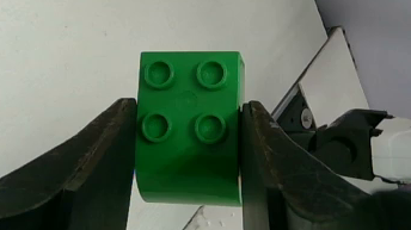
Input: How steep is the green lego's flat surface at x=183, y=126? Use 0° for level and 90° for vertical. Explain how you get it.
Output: Normal (right, down, forward): [-0.08, -0.05, -1.00]
Up: [0.75, -0.02, -0.66]
Result: 53°.
